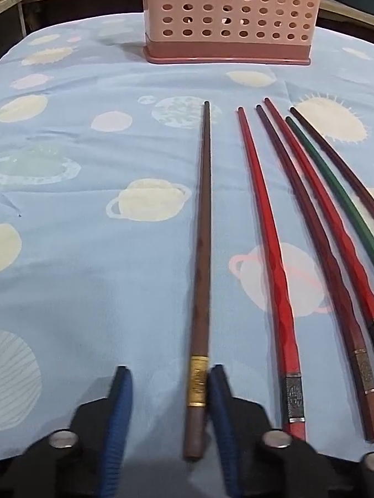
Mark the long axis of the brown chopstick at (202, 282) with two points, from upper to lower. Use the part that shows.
(206, 101) and (191, 462)

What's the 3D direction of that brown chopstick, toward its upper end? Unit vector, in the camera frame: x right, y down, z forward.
x=0.06, y=-0.79, z=0.61

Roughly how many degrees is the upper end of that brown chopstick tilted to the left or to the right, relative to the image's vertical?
2 degrees right

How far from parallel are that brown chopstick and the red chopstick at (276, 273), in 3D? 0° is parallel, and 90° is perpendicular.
3 degrees

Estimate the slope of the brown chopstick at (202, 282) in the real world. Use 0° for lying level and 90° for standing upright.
0 degrees

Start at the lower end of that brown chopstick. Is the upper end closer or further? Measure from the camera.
further

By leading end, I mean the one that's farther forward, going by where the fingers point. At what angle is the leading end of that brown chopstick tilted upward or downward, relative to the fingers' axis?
44 degrees up

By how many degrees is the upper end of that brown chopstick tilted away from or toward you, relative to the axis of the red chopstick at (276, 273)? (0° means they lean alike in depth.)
0 degrees

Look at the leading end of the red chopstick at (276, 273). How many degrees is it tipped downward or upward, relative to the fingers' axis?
44 degrees up

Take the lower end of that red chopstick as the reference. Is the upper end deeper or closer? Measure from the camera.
deeper

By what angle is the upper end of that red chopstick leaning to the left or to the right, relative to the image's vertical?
9 degrees left

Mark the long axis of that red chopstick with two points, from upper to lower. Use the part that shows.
(240, 108) and (294, 440)

